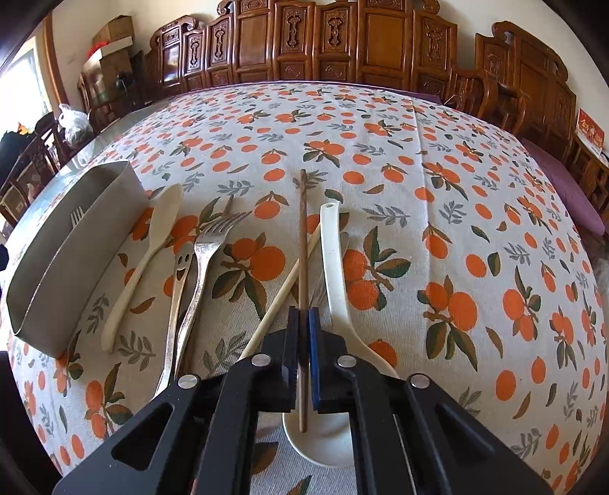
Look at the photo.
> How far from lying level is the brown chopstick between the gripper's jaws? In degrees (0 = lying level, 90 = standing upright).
5°
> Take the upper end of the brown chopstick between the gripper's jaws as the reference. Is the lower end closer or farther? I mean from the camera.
closer
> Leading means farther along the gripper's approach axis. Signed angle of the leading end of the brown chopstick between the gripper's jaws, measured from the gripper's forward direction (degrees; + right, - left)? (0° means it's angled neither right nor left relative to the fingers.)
0
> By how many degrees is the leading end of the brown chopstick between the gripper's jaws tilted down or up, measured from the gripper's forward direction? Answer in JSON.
{"direction": "up", "degrees": 34}
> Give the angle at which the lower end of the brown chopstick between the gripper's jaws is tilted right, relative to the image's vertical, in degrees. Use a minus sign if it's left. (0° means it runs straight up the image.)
0
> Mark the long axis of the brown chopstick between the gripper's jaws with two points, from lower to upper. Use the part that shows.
(304, 432) and (302, 169)
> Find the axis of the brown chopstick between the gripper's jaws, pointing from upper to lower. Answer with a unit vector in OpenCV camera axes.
[0.01, 0.73, -0.69]
